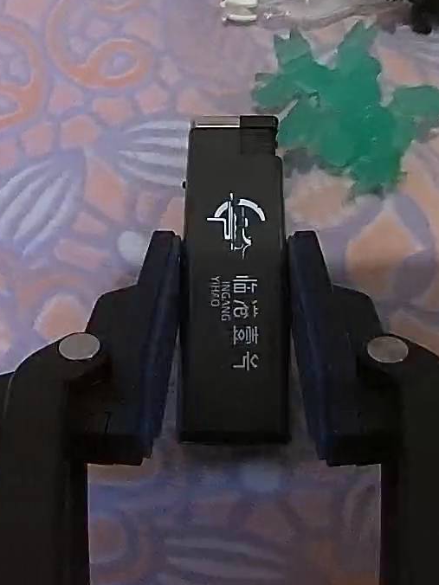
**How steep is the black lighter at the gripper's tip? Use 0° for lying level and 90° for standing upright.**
3°

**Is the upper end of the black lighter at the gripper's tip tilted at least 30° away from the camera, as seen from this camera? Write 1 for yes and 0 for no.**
0

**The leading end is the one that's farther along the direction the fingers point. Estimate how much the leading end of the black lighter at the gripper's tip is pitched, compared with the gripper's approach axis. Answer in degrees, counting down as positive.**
-42

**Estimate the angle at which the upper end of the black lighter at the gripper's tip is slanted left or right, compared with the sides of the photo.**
0°

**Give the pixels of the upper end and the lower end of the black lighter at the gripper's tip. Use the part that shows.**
(236, 116) and (234, 444)

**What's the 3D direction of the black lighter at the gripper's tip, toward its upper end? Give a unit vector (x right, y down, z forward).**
(0.02, -0.97, 0.23)

